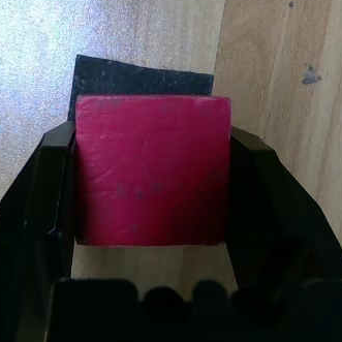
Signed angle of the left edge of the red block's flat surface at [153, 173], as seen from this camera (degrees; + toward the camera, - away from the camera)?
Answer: 6
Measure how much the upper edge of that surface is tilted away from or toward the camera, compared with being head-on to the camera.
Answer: Toward by 10°.
